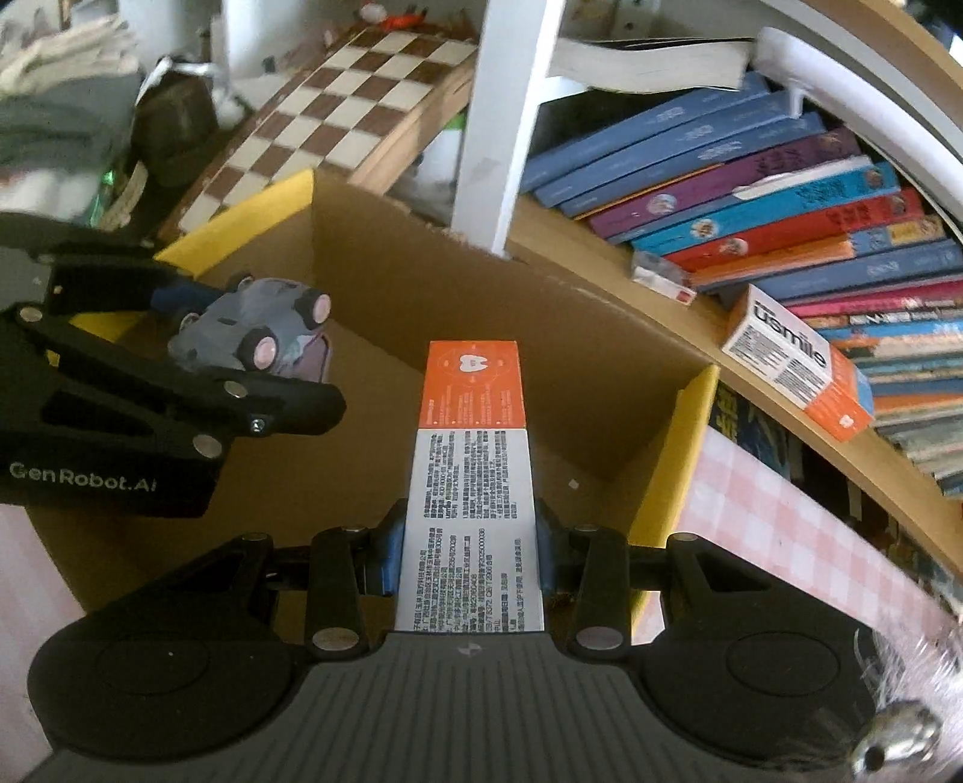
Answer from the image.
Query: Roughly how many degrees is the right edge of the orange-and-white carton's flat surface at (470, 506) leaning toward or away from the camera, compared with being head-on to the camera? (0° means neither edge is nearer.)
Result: toward the camera by 1°
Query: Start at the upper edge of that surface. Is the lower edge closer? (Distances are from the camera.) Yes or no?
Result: yes
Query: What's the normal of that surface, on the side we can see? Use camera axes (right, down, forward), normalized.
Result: [0.00, -0.75, -0.67]
